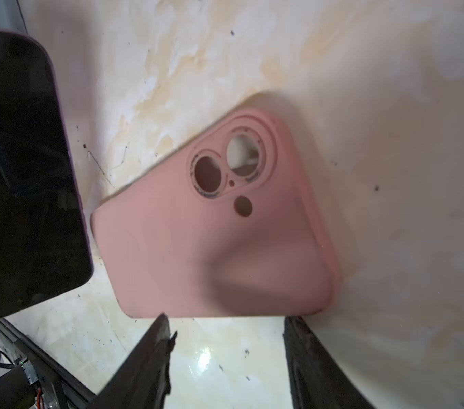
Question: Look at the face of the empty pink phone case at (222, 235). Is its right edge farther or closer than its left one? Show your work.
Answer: Normal (right, down, forward): (-0.52, 0.26, -0.81)
Result: Closer

